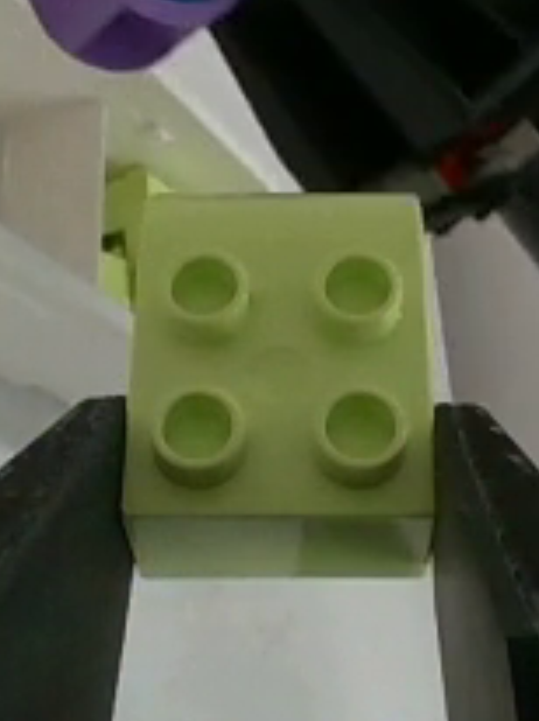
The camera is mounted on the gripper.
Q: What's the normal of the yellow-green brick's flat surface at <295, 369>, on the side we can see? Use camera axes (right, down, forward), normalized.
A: [0.06, -0.33, -0.94]
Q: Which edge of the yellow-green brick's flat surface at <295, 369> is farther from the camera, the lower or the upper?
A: The upper edge.
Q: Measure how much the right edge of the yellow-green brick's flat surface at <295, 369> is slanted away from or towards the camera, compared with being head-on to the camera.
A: 4 degrees away from the camera.
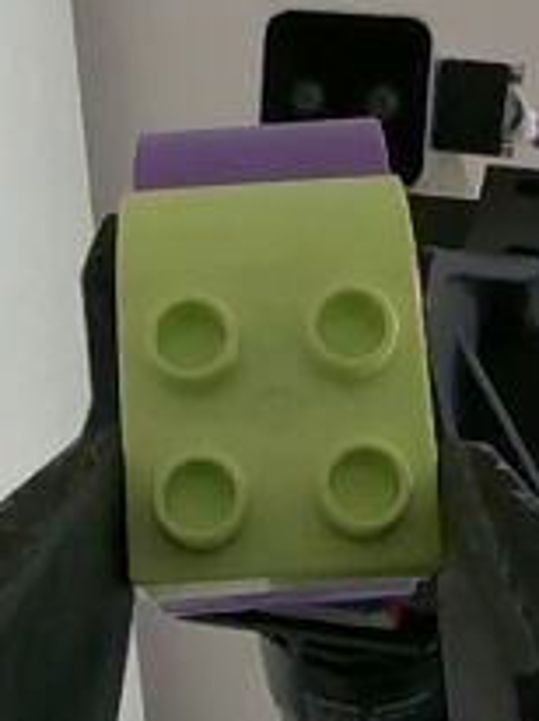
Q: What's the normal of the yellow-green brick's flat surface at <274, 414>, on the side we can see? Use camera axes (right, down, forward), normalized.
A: [0.05, -0.23, -0.97]
